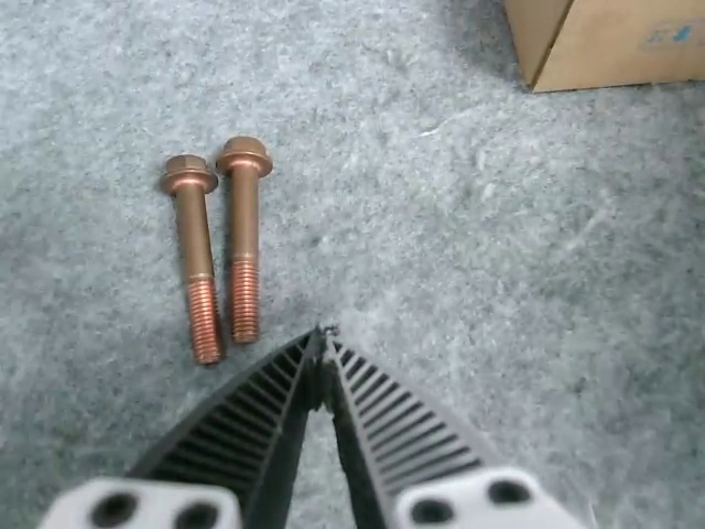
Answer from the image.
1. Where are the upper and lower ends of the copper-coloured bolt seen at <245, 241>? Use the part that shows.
<244, 137> and <245, 343>
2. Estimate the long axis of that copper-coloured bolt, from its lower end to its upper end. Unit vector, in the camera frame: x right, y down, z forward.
[-0.07, -0.96, 0.29]
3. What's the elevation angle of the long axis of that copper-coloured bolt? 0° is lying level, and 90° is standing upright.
5 deg
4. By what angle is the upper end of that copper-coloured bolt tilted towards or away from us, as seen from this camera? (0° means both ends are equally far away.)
21 deg away
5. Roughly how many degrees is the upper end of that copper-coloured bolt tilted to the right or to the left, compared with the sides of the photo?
0 deg
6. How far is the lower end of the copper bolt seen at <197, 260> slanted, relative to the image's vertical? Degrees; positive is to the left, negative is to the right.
-6
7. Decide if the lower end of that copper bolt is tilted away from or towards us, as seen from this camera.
towards
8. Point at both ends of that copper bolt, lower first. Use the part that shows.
<208, 364> and <185, 155>
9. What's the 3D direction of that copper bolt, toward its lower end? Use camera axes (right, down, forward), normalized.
[0.19, 0.94, -0.29]
